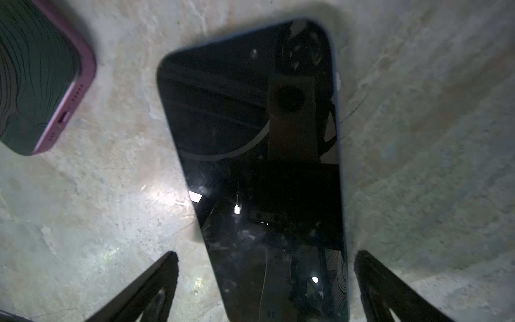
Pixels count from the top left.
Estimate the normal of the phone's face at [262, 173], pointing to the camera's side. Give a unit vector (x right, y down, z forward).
[-0.16, 0.31, -0.94]

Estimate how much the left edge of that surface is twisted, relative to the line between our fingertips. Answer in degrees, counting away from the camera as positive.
8

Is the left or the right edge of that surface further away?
left

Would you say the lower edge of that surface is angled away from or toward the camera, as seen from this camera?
away

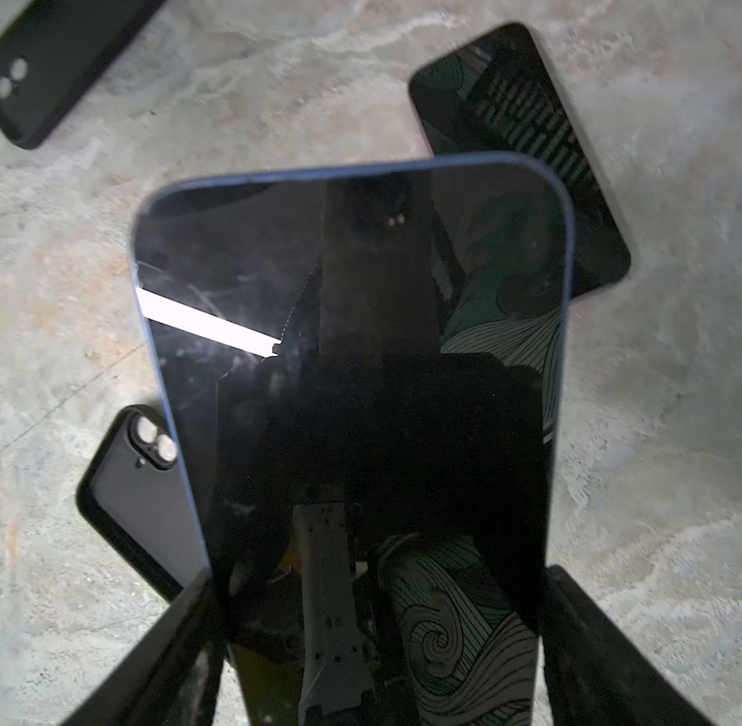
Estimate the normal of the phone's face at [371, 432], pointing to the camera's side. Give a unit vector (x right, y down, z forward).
[0.00, 0.33, -0.95]

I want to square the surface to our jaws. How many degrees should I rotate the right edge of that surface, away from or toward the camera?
turn it 1° toward the camera

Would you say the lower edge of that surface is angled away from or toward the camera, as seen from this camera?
away

